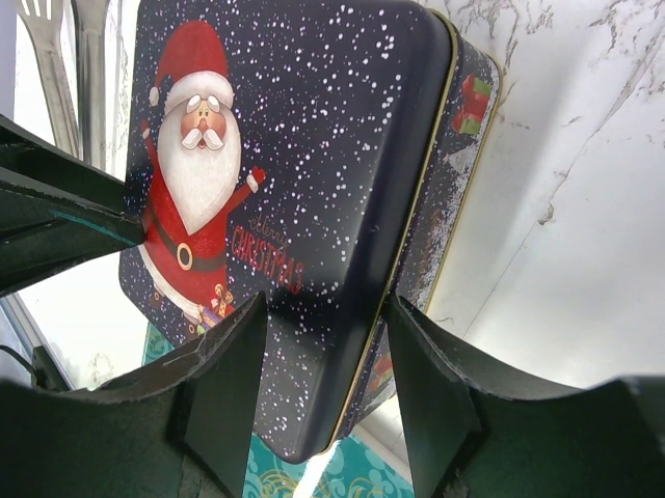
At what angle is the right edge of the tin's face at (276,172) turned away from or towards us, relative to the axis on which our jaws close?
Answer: Towards by 40 degrees.
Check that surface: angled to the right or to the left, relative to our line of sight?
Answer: Left.
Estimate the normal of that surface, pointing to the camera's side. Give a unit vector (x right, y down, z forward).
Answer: [-0.63, 0.09, -0.77]
